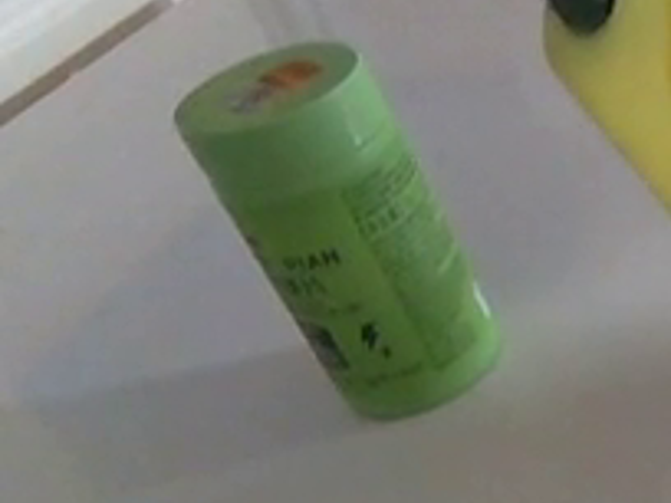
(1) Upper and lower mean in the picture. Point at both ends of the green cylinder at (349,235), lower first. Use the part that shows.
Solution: (441,403) and (253,57)
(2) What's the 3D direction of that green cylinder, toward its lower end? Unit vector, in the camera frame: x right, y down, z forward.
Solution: x=0.40, y=0.80, z=0.45
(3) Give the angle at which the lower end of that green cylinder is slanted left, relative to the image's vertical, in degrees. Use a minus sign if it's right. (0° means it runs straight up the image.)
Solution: -28
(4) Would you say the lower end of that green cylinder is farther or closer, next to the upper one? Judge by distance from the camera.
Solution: Farther.
